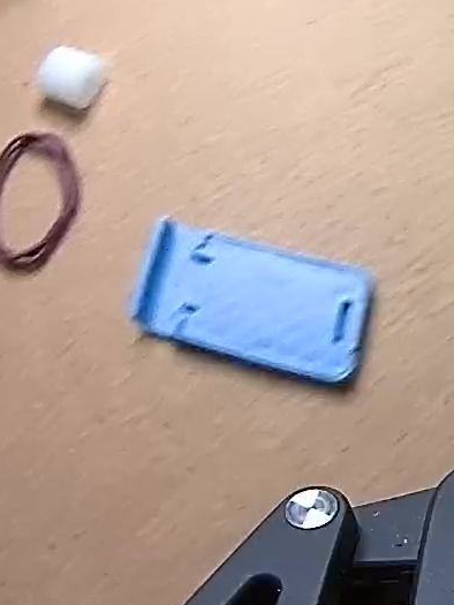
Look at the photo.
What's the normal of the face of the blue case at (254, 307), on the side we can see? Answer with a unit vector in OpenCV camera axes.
[-0.36, -0.32, -0.88]
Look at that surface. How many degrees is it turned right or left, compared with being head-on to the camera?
20° left
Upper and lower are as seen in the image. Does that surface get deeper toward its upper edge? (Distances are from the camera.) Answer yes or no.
yes
